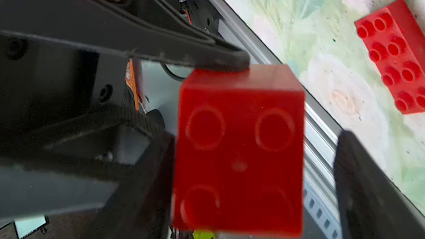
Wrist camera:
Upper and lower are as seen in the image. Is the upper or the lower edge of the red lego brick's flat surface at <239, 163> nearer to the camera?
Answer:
Upper
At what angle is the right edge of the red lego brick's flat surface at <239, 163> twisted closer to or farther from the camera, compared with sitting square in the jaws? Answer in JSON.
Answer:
{"direction": "closer", "degrees": 1}
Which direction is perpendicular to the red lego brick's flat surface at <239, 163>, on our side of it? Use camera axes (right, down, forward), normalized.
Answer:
x=-0.14, y=0.36, z=-0.92
